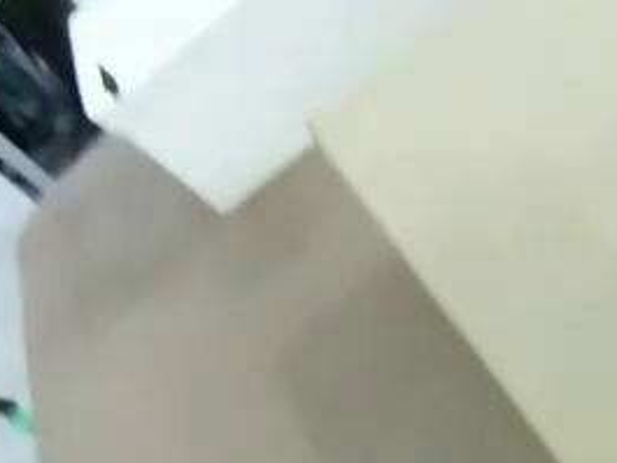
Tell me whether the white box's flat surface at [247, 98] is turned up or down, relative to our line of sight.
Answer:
down
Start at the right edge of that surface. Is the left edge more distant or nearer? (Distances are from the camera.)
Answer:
nearer
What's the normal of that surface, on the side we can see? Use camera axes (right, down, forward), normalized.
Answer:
x=0.36, y=0.57, z=-0.74
